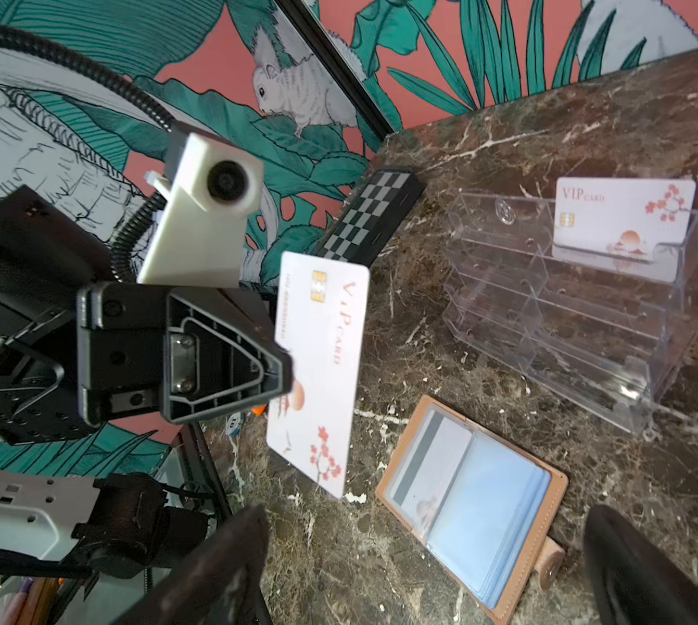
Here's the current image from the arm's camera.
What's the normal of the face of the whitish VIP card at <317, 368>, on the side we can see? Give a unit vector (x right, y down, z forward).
(-0.72, 0.02, -0.69)
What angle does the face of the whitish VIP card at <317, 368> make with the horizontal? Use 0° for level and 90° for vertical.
33°.
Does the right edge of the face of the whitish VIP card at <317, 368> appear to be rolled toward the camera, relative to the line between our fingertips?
Yes.
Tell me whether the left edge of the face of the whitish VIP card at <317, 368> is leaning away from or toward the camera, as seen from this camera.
Away.
